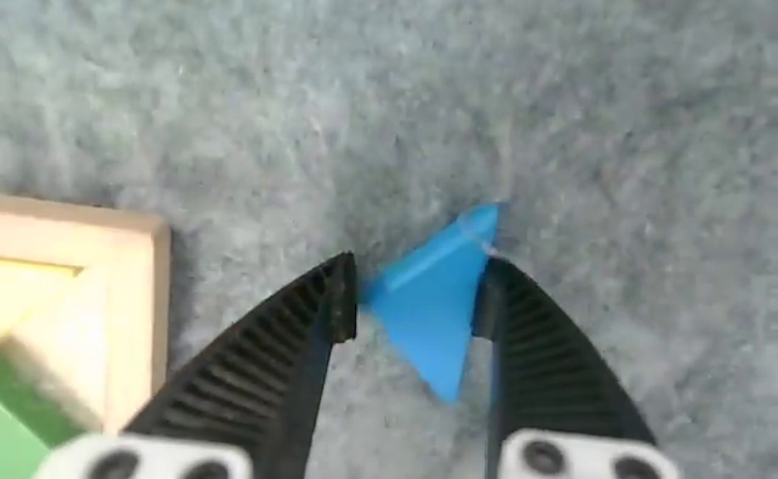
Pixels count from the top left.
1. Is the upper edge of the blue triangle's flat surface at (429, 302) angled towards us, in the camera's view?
Yes
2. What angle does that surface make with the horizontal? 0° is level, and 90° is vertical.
11°
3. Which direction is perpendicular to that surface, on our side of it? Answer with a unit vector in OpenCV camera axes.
(0.00, 0.21, -0.98)
